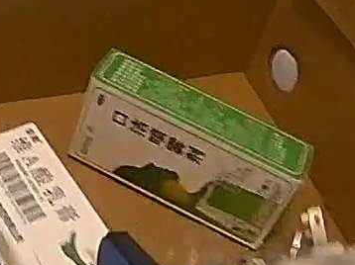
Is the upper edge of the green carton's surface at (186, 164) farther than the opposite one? no
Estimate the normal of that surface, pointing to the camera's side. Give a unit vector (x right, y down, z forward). (-0.32, 0.57, -0.76)
